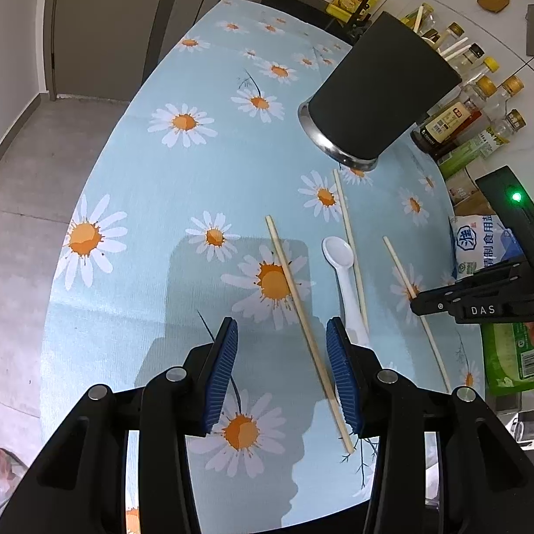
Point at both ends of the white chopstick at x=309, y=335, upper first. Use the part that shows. x=267, y=215 and x=351, y=453
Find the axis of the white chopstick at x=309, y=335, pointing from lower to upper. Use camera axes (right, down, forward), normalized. [-0.31, -0.92, 0.23]
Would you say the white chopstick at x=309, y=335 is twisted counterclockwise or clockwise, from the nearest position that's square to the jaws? Counterclockwise
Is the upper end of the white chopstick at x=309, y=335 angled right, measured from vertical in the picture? No
